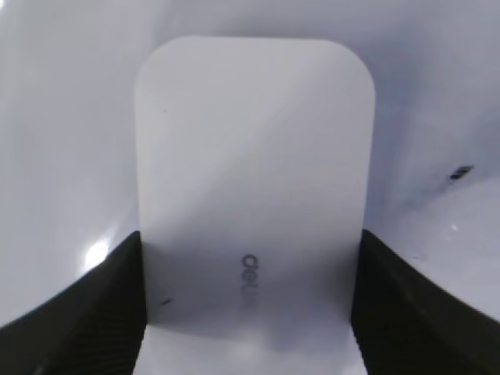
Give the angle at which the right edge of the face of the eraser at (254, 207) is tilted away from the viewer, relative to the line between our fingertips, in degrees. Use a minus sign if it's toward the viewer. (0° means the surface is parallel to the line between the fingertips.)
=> -1
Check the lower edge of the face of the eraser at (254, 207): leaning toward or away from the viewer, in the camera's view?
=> away
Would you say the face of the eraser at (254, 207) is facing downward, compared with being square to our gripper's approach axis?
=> no
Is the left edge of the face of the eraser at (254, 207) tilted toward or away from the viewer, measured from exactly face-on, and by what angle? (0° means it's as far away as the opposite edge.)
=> 1 degree toward
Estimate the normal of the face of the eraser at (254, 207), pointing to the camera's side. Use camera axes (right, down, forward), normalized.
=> [0.00, 0.29, -0.96]
